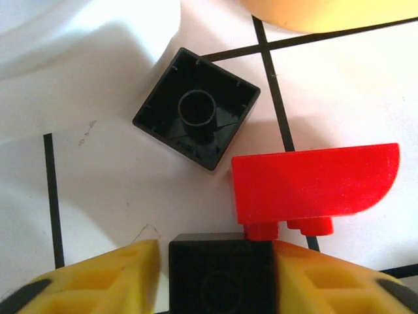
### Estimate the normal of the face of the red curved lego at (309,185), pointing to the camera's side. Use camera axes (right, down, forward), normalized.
(-0.07, -0.16, -0.99)

